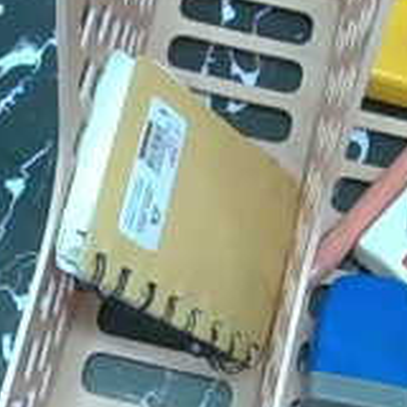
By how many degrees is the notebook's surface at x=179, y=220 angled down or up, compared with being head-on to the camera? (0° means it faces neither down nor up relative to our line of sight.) 5° up
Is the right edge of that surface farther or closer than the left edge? farther
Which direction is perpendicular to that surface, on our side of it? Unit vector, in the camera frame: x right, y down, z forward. (0.76, -0.07, -0.65)
